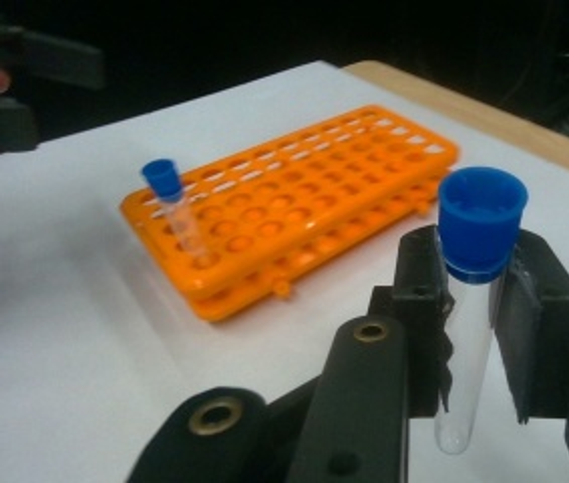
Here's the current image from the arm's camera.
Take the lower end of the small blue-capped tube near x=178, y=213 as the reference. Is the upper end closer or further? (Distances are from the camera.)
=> closer
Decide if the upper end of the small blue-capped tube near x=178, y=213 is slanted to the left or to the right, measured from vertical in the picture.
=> to the left
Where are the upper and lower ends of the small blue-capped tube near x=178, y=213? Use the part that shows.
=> x=156, y=160 and x=199, y=263
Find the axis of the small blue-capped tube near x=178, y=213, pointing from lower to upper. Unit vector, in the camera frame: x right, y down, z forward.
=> (-0.13, -0.69, -0.71)
